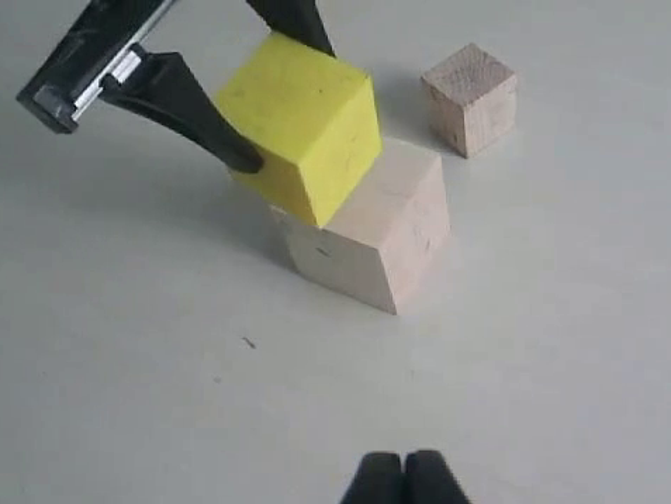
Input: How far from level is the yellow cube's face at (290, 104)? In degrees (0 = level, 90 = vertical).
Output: 17°
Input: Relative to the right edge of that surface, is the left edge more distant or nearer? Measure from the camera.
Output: More distant
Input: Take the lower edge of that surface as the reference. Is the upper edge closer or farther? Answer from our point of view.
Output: Farther
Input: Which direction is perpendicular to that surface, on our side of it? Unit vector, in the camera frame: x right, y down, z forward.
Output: (-0.09, -0.37, -0.92)
